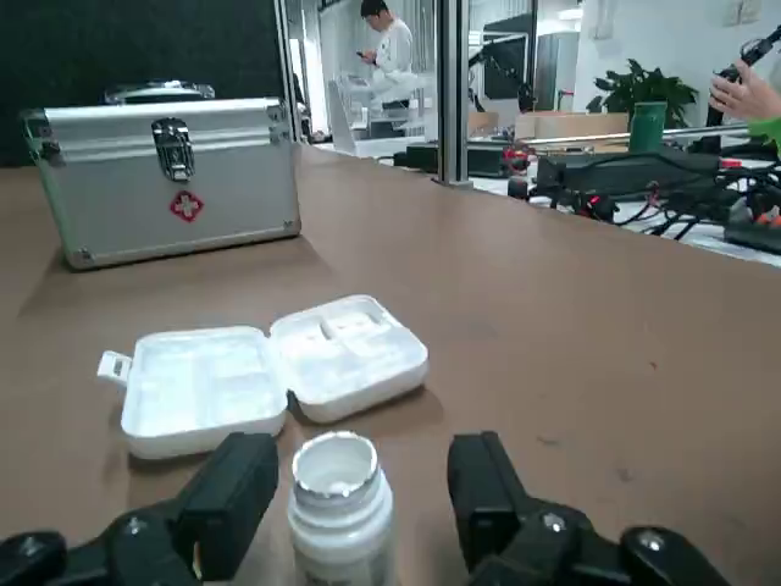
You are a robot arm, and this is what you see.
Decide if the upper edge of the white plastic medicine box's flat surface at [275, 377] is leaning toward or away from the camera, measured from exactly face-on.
away

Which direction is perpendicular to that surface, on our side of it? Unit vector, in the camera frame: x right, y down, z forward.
[-0.05, -0.93, -0.37]

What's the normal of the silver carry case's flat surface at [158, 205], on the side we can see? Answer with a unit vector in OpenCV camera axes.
[0.41, 0.33, -0.85]

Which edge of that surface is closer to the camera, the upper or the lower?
upper

